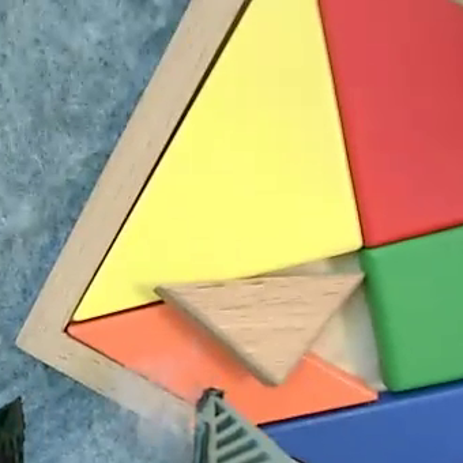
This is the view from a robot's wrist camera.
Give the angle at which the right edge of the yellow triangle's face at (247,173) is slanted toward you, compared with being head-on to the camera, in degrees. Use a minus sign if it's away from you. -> -4
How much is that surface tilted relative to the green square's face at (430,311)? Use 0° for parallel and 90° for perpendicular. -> 2°
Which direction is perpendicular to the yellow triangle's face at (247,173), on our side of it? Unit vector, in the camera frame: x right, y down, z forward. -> x=0.05, y=0.12, z=-0.99
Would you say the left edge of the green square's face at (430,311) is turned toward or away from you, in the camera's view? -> Toward
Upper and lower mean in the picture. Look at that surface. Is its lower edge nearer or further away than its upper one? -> Further away
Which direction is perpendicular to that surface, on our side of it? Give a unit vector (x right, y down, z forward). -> x=0.08, y=0.13, z=-0.99
